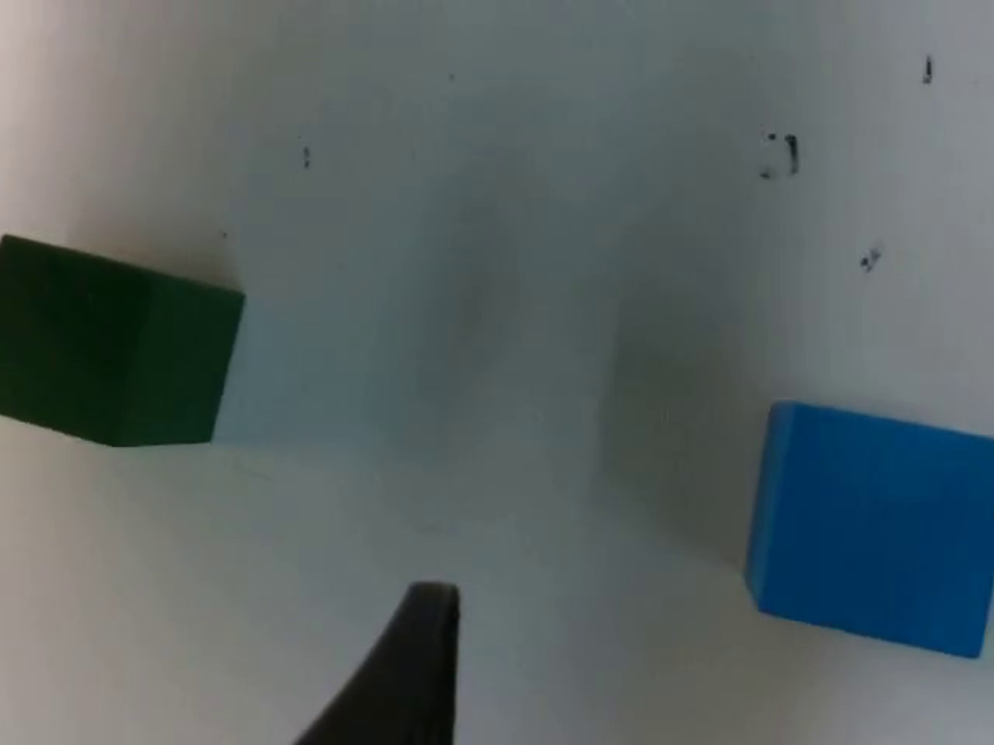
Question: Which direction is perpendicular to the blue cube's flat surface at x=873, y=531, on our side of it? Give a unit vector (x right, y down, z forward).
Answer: [-0.21, -0.06, -0.98]

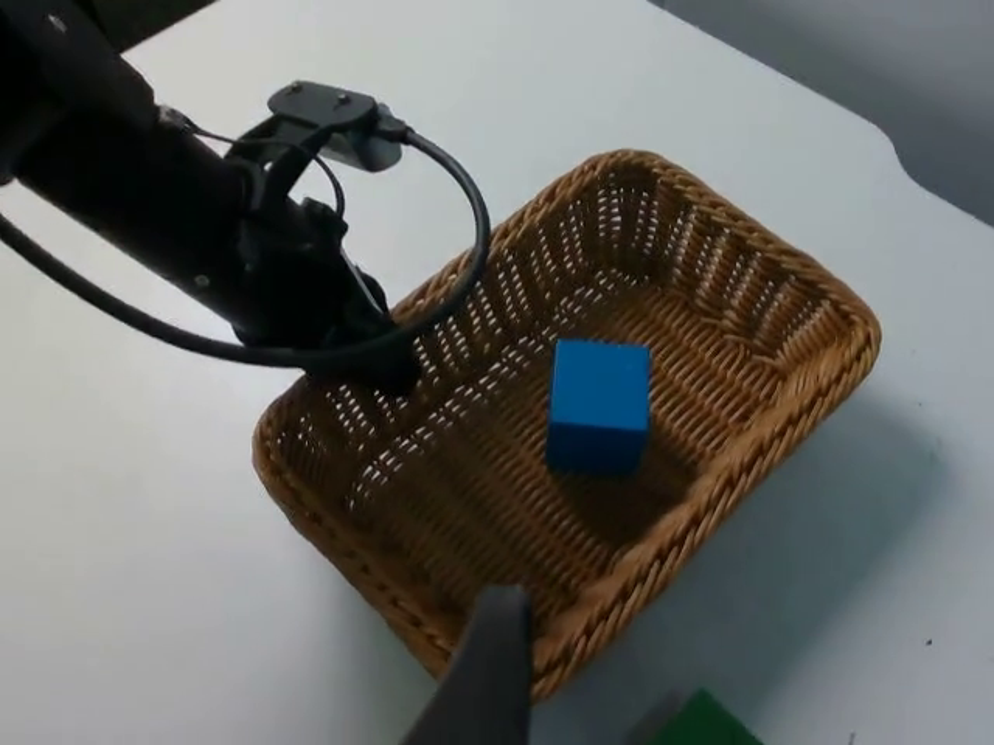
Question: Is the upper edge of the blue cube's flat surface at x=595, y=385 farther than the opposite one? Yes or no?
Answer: Yes

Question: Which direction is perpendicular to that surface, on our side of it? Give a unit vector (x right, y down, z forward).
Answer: [-0.04, -0.58, -0.82]

